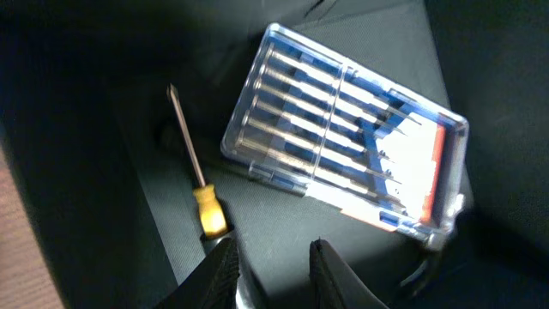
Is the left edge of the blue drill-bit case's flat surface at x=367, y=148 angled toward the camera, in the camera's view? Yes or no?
Yes
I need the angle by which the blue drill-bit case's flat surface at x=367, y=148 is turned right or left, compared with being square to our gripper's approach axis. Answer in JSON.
{"direction": "right", "degrees": 23}
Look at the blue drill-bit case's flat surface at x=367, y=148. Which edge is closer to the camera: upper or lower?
Lower
